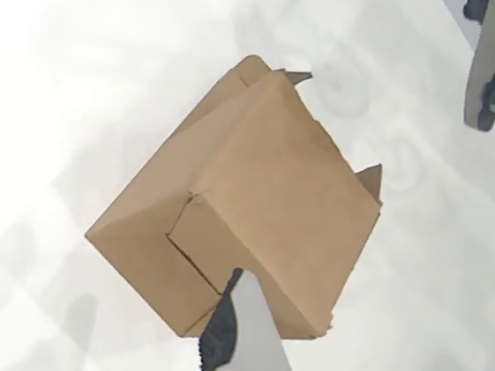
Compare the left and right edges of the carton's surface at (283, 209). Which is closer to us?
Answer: left
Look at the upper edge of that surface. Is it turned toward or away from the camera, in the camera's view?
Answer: away
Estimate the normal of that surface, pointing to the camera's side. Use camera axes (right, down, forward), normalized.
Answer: (0.73, -0.31, -0.61)
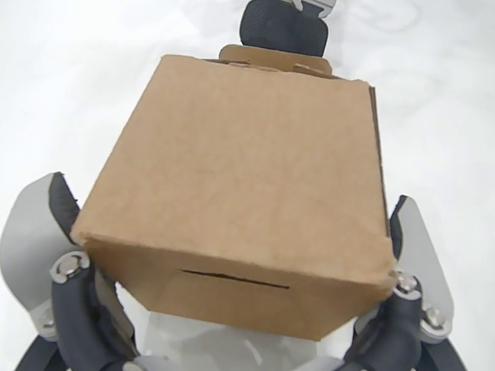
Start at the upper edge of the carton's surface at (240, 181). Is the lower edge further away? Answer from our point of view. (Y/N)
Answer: N
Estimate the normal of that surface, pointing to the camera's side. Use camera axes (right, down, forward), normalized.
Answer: (0.04, -0.54, -0.84)
